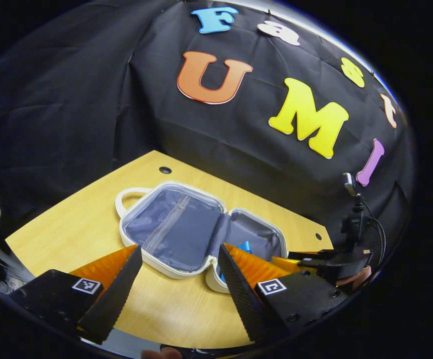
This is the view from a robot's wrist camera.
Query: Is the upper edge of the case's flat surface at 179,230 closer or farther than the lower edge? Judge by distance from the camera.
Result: Farther
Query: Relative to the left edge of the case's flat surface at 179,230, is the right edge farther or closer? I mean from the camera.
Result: Farther
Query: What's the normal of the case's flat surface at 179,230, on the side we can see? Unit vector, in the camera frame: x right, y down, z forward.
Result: (0.45, -0.75, -0.48)
